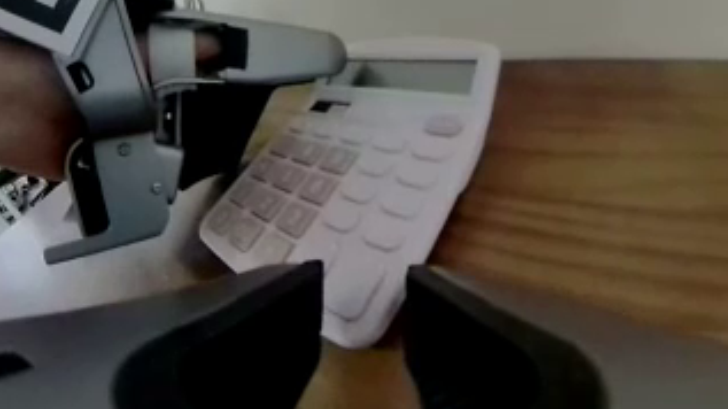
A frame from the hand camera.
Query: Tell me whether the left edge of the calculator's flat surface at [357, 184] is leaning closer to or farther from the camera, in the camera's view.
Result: Farther from the camera
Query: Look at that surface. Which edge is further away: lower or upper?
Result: The upper edge
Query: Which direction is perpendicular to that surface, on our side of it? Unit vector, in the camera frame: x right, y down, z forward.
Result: [-0.41, -0.43, -0.80]
